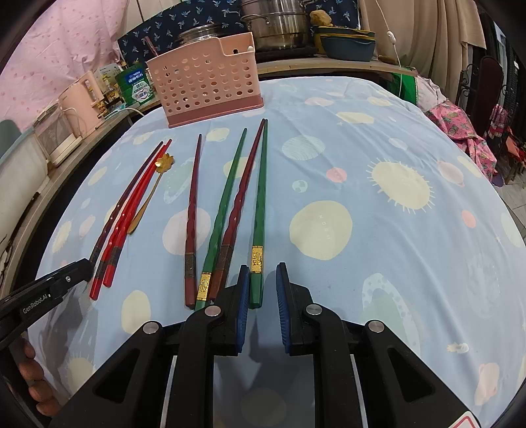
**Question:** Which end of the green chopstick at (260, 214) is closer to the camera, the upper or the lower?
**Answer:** lower

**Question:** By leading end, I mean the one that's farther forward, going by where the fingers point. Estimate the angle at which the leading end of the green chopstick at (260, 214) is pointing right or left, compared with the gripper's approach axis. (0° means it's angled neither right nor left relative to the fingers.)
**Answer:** 2° right

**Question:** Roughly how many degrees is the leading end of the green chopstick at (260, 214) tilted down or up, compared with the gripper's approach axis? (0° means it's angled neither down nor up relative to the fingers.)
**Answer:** 37° up

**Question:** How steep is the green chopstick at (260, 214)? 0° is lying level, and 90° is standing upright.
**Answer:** 1°

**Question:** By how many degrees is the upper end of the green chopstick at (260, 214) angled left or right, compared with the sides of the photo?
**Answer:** 4° right

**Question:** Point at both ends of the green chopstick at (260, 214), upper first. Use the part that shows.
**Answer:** (266, 119) and (254, 308)

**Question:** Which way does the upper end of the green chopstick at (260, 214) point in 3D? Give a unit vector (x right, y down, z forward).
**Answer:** [0.04, -0.76, 0.65]

